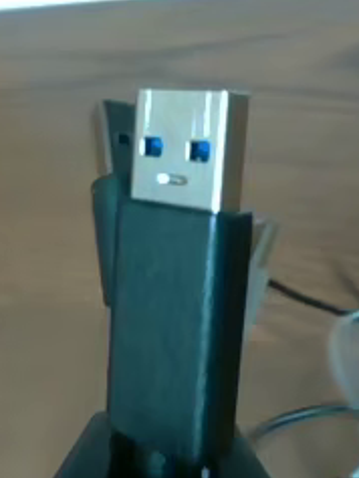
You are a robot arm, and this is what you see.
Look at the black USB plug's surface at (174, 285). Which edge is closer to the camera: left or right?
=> the right edge
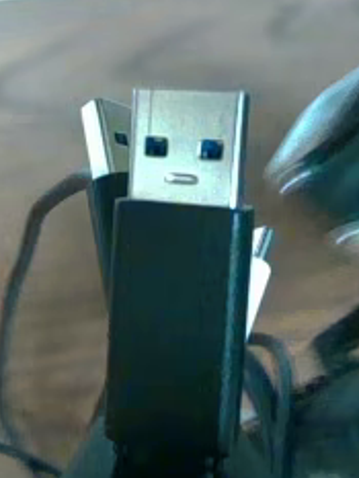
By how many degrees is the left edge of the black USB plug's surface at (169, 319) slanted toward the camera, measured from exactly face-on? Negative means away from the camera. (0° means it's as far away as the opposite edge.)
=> -7
